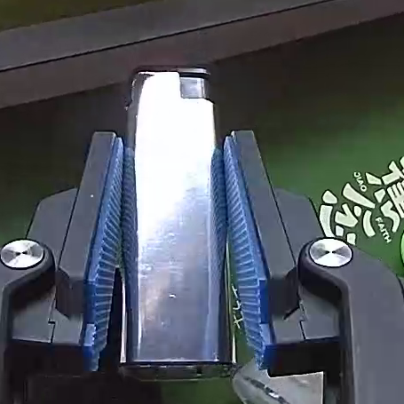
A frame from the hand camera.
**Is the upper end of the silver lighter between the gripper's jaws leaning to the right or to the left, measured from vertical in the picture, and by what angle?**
1 deg to the left

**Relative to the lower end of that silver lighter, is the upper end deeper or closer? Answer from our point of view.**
deeper

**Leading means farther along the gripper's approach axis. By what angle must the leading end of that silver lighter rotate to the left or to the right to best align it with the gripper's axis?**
turn it 1 deg to the right

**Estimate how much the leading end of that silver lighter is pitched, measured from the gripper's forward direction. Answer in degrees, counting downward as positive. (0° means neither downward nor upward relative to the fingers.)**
-28

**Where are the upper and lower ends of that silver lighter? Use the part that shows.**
(170, 70) and (177, 378)

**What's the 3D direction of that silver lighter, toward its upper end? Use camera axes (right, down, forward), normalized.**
[-0.05, -0.90, 0.44]

